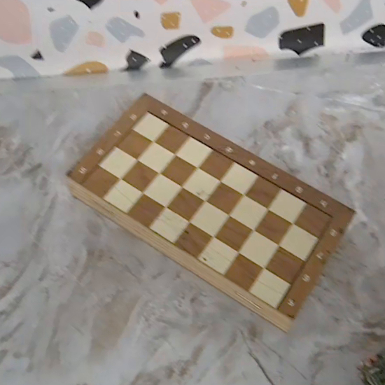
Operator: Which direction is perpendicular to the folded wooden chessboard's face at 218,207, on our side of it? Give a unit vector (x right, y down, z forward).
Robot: x=0.02, y=-0.59, z=-0.81
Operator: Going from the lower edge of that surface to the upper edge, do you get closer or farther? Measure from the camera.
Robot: Farther
